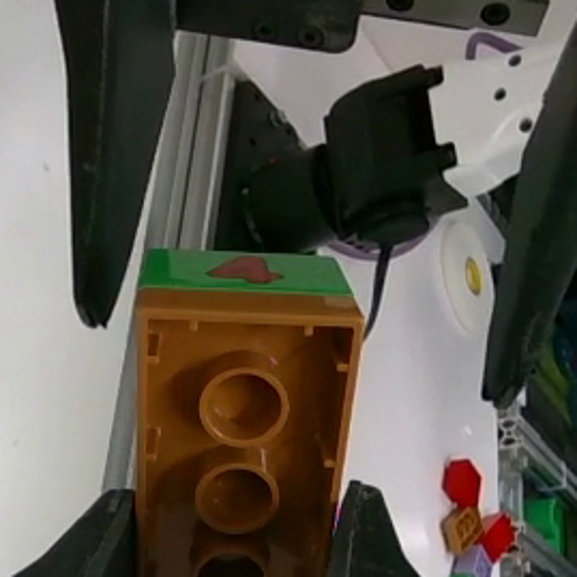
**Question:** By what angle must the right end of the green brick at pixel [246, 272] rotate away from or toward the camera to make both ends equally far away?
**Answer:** Turn it 2 degrees toward the camera.

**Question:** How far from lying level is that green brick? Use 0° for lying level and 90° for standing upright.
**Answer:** 50 degrees.

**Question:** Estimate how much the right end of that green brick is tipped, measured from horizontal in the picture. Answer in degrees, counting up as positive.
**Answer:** -3

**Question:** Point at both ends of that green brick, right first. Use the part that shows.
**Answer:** [352, 278] and [140, 266]

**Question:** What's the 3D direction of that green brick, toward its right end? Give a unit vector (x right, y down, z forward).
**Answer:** x=0.99, y=0.06, z=0.09

